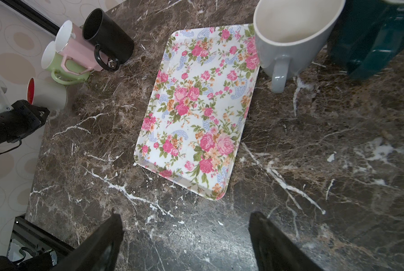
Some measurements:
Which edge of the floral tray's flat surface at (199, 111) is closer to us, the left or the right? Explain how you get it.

Normal (right, down, forward): [-0.36, -0.18, -0.92]
Result: the right edge

